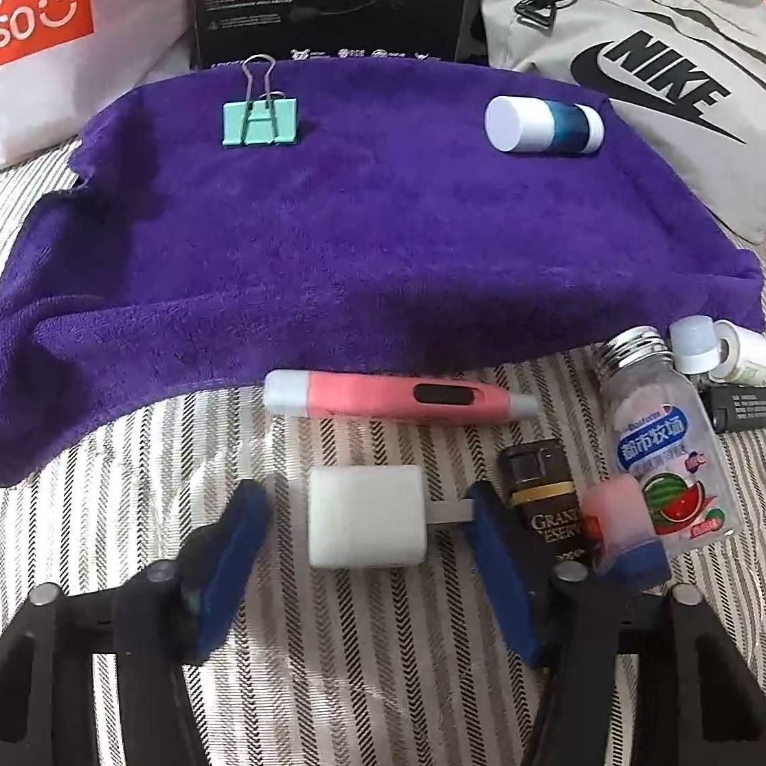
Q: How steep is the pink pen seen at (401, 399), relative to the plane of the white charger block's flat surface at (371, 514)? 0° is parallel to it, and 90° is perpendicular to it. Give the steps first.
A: Ends: left (264, 389); right (539, 408)
Axis, right to left (right, down, forward): (-0.99, -0.07, -0.13)
Other normal: (0.09, -0.41, -0.91)
Result: 3°
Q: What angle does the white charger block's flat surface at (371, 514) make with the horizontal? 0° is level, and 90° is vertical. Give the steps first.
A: Normal (right, down, forward): (0.09, -0.41, -0.91)
Up: (0.08, -0.46, -0.89)
Result: 3°
